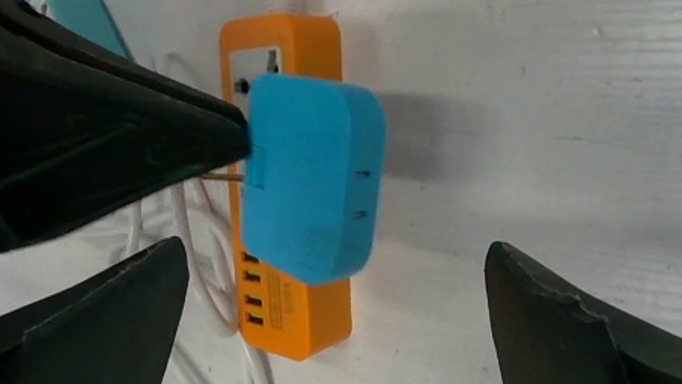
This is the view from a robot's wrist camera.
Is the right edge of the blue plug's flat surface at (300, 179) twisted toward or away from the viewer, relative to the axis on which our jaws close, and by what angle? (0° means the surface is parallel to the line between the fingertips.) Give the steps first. Normal (right, down, forward): [-0.69, 0.06, -0.72]
Line between the fingertips: [1.00, 0.01, -0.03]
Result: 42° toward
